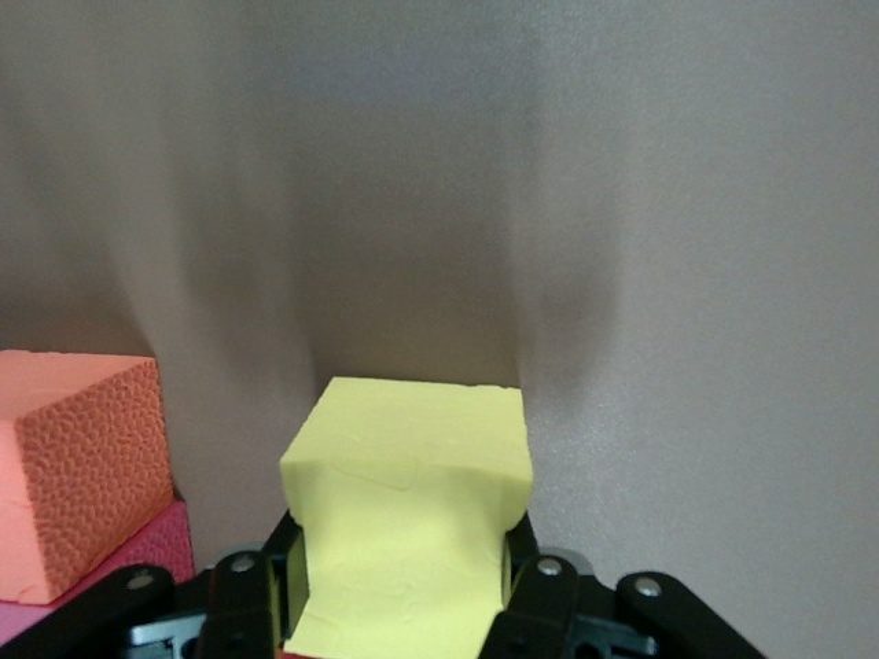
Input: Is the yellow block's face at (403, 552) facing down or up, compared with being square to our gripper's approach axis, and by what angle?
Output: down by 10 degrees
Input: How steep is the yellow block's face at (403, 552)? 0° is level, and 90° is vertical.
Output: 5 degrees
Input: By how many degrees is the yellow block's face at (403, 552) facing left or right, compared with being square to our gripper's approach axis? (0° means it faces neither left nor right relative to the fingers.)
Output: left by 2 degrees
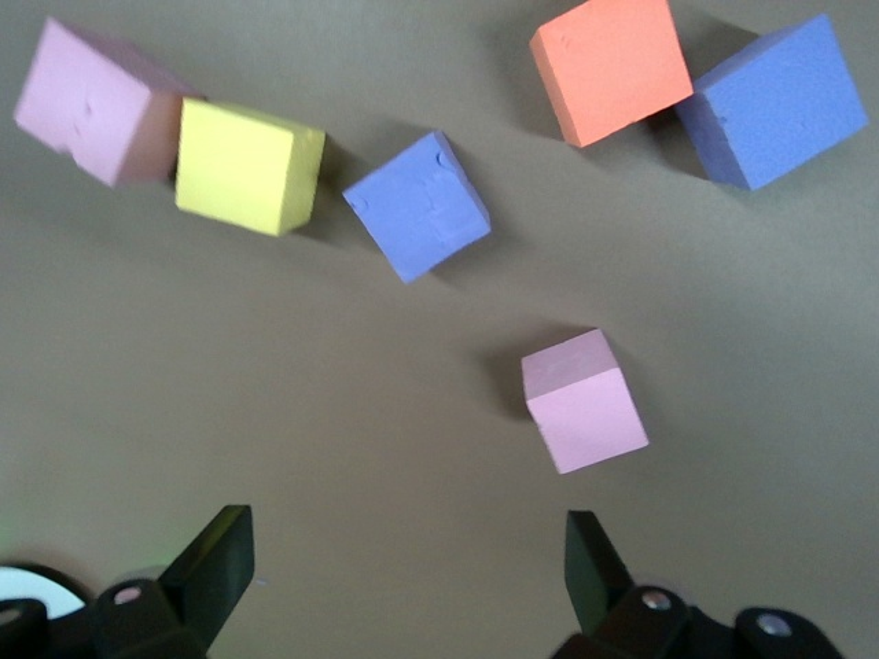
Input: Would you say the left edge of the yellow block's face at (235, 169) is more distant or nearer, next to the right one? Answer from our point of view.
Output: more distant
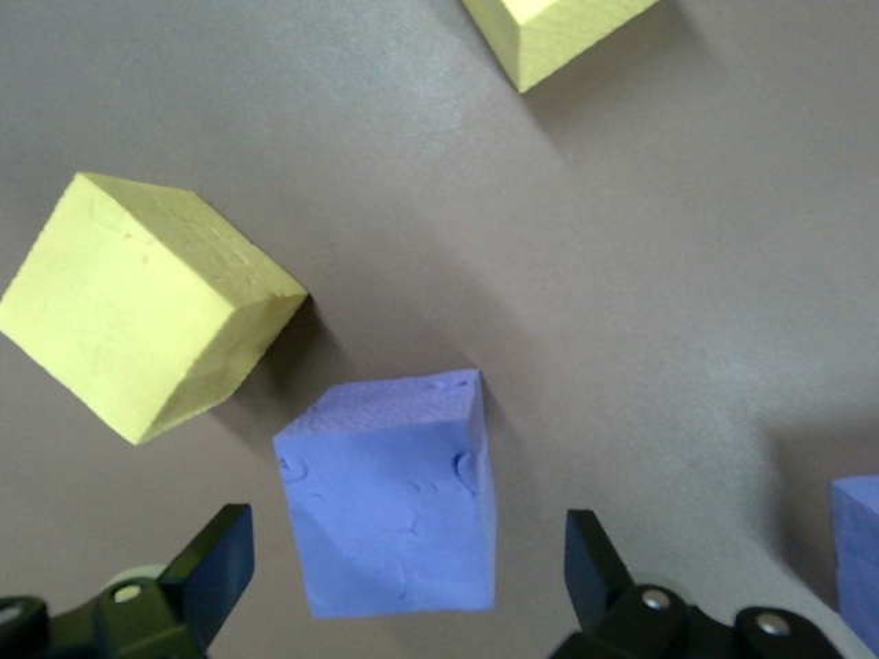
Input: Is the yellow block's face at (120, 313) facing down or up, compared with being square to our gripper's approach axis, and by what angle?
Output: down by 3 degrees
